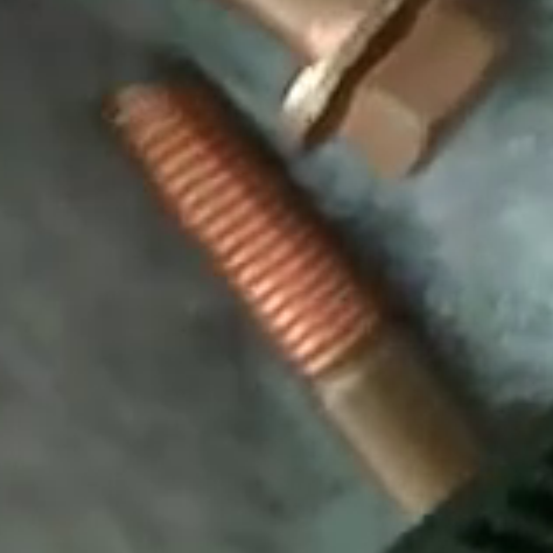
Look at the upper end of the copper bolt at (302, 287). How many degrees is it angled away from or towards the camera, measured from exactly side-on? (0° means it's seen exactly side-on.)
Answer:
towards by 6°
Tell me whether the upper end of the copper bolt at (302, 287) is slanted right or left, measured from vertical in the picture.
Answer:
left
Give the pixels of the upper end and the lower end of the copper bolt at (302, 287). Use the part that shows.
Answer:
(141, 78) and (457, 489)
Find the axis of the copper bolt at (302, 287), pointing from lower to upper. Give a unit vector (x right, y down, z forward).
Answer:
x=-0.59, y=-0.80, z=-0.09
